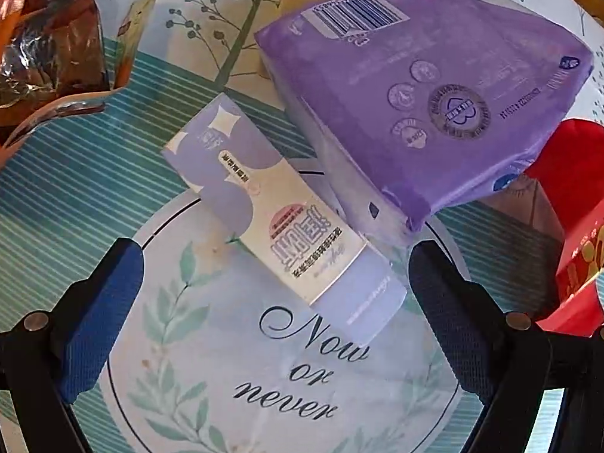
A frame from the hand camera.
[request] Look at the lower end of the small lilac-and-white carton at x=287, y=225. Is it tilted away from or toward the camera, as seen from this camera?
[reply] away from the camera
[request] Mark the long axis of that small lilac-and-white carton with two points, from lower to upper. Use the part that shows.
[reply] x=388, y=324 and x=189, y=121
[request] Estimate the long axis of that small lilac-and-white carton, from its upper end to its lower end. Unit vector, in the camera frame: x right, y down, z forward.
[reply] [0.69, 0.71, 0.16]
